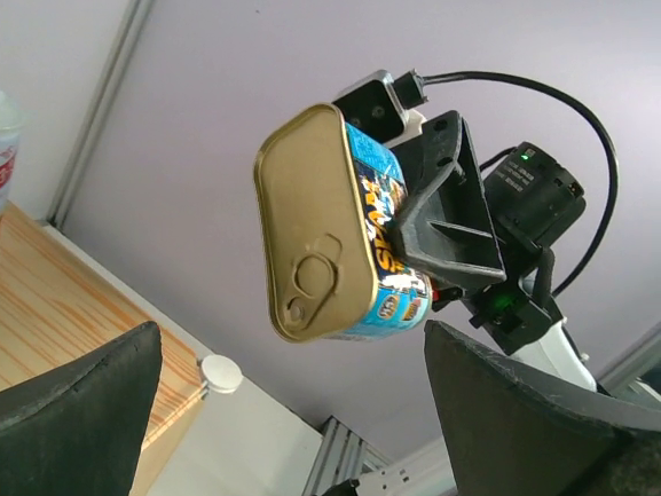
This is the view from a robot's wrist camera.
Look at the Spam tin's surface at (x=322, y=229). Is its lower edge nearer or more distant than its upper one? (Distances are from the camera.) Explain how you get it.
Normal (right, down, forward): [-0.60, -0.20, -0.78]
Result: Nearer.
